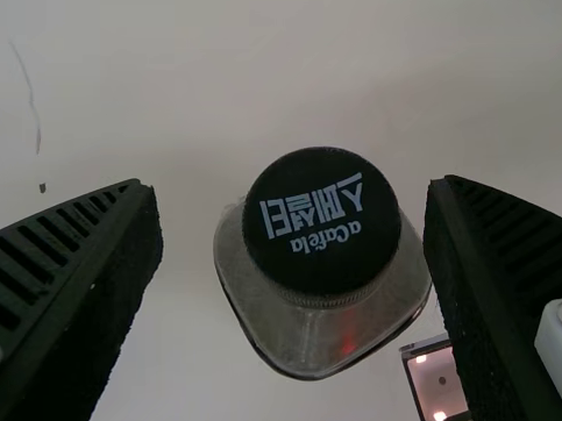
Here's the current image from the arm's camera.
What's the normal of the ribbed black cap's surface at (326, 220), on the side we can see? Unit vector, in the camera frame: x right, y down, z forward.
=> (-0.08, -0.29, -0.95)
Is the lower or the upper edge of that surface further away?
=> the upper edge
